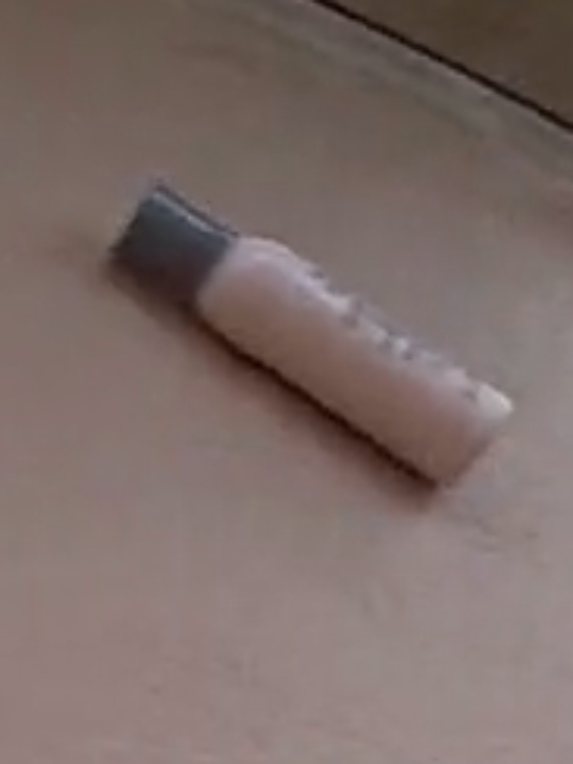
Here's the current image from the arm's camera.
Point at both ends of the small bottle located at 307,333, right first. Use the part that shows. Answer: 481,456 and 129,217
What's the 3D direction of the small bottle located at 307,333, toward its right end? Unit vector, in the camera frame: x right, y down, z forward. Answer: (0.82, 0.58, -0.03)
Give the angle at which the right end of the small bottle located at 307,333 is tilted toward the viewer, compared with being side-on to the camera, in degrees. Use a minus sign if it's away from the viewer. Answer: 2
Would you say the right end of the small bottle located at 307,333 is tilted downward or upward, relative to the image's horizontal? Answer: Down
